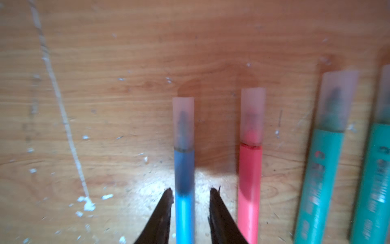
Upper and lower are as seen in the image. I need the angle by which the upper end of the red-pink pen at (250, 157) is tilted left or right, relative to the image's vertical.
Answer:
right by 2°
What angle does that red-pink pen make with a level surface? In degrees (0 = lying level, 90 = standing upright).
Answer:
1°
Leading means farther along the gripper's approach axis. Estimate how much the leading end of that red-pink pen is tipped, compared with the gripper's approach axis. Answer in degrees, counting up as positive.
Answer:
71
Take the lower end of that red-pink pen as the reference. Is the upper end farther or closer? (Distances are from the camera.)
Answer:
closer
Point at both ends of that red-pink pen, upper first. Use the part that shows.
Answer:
(252, 87) and (247, 243)
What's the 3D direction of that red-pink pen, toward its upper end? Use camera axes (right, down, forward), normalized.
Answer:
[-0.02, -0.99, -0.17]
